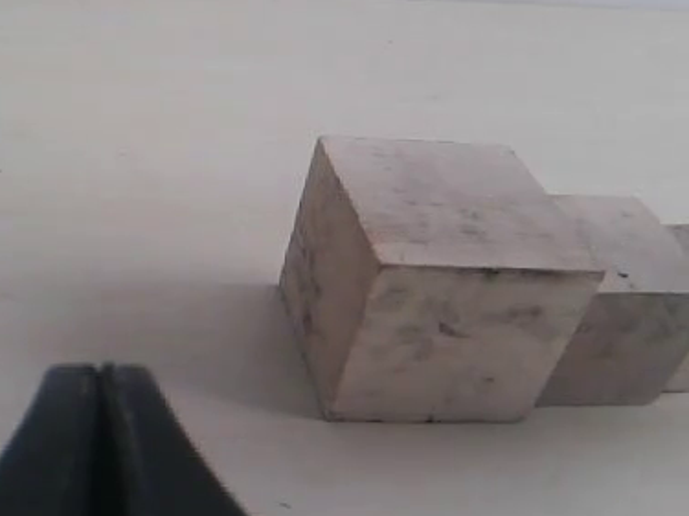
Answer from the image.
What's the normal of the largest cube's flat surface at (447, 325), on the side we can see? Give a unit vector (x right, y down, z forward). (0.22, 0.66, -0.71)
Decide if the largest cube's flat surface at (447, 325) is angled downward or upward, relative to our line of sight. Downward.
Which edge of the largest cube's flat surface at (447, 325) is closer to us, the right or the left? The left edge.
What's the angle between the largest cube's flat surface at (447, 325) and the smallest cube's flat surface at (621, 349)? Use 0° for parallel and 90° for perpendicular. 1°.
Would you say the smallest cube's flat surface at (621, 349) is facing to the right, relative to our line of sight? Yes.
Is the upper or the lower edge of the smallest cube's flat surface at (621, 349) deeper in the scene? The lower edge.
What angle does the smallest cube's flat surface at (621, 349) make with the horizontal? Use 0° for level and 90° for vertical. 88°.
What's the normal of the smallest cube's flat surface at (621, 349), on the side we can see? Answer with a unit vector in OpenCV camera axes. (0.24, 0.66, -0.71)
